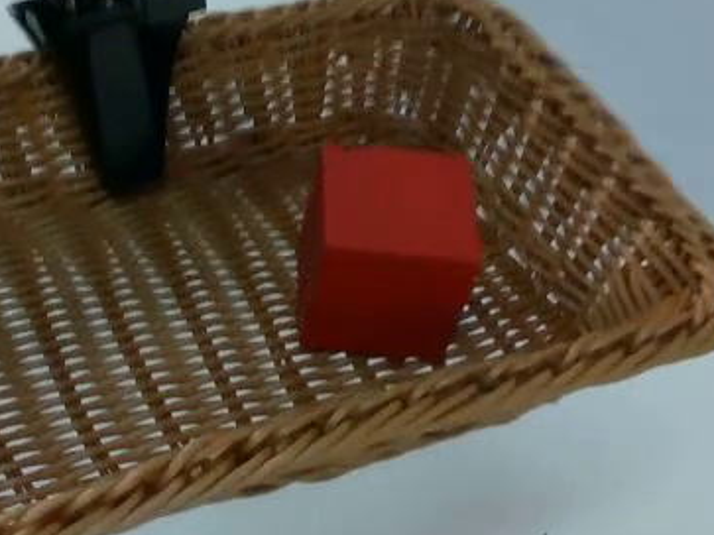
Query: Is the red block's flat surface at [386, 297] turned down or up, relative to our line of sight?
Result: down
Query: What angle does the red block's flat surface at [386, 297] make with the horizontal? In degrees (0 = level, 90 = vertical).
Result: 82 degrees
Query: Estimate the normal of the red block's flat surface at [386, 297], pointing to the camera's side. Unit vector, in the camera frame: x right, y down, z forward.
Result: (0.04, 0.78, -0.62)
